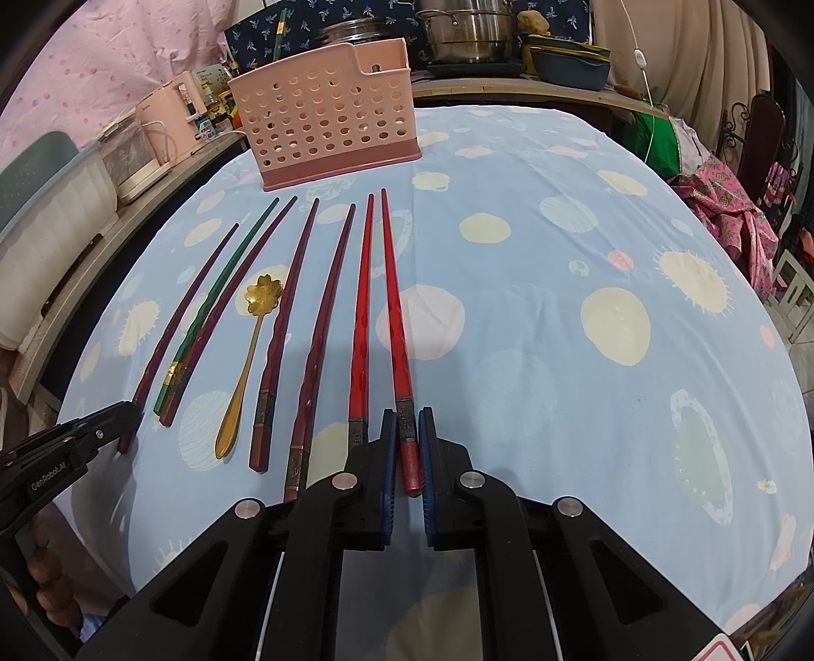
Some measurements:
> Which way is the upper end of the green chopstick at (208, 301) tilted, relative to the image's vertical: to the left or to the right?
right
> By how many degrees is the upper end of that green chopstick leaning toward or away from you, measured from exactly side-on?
away by 36 deg
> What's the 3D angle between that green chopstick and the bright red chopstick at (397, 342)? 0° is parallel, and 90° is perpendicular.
11 deg
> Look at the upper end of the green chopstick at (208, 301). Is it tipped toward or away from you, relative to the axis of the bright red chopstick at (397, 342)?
toward
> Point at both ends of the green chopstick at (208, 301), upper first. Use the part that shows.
(279, 198) and (156, 414)
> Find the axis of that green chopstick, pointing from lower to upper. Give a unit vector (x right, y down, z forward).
[0.09, -0.79, 0.61]
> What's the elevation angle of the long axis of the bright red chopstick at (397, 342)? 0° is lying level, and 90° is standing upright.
2 deg
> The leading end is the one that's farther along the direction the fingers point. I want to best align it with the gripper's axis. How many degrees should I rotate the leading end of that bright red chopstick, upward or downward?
turn it down by 37 deg
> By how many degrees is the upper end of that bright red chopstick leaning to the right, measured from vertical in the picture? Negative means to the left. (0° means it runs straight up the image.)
-6
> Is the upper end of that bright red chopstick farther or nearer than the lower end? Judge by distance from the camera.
farther
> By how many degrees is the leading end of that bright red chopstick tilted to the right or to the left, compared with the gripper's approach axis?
left by 7 deg
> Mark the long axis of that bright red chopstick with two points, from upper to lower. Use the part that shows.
(383, 188) and (414, 496)
